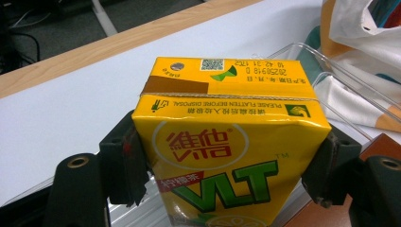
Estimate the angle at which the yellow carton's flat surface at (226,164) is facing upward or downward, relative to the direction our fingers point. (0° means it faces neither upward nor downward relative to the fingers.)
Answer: downward by 20°
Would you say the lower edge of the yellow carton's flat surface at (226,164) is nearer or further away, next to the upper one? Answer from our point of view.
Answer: further away
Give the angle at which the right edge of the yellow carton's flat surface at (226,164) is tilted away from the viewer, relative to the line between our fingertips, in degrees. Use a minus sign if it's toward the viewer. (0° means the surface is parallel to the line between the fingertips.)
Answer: -4
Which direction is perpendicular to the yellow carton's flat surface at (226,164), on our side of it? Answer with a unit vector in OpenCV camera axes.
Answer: (-0.07, 0.60, -0.79)
